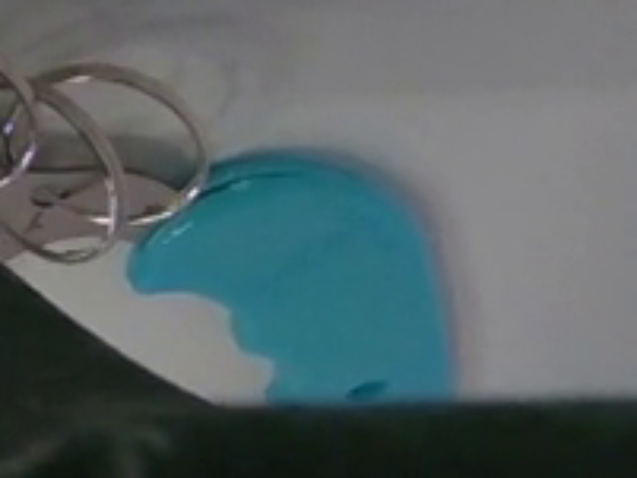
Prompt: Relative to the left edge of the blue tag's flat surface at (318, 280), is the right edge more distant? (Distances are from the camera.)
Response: Yes.

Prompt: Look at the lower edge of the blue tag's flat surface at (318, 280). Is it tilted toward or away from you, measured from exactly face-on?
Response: Away.

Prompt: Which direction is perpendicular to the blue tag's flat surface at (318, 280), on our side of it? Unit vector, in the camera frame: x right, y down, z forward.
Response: [0.33, 0.75, -0.57]

